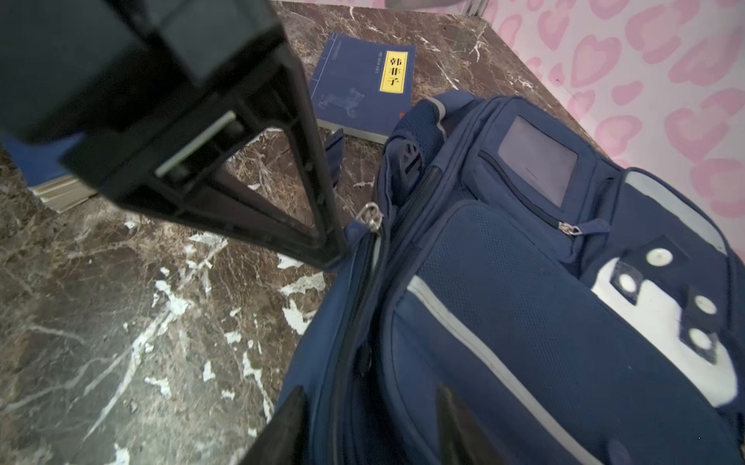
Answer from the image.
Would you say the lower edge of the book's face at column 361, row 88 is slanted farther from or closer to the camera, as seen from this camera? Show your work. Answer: Normal (right, down, forward): [0.12, -0.50, -0.86]
Result: closer to the camera
